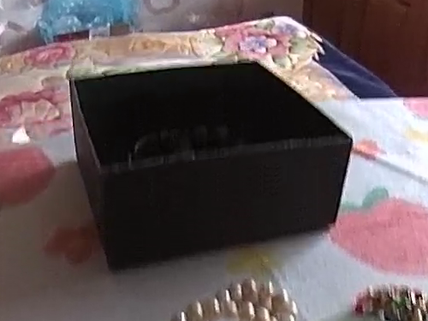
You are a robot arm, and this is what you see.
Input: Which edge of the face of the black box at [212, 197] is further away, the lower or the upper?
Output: Lower.
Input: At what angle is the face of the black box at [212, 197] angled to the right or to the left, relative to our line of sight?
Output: Right by 23°.
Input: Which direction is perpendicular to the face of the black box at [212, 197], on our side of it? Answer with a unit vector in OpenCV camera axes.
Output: [0.33, 0.46, -0.82]
